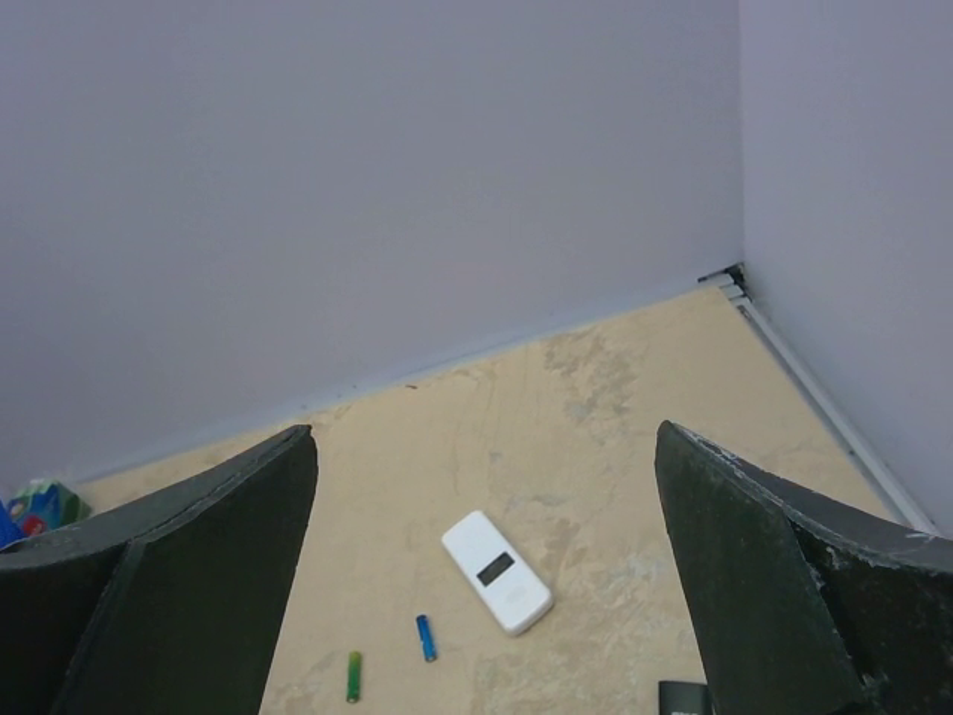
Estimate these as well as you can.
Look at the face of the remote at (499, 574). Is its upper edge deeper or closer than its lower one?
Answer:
deeper
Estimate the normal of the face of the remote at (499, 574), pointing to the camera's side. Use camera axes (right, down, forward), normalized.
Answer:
x=-0.33, y=-0.70, z=-0.63
